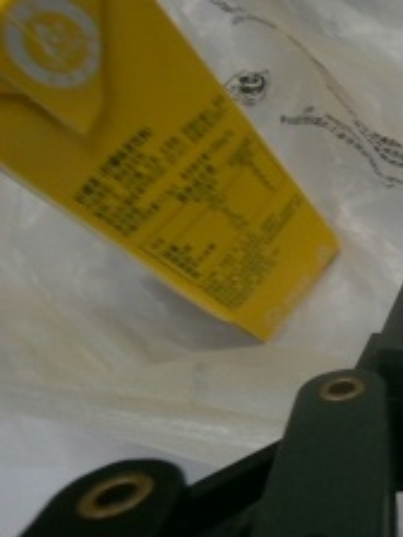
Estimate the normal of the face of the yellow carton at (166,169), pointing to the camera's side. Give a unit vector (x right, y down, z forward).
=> (0.54, 0.40, -0.74)
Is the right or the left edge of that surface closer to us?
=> The left edge.
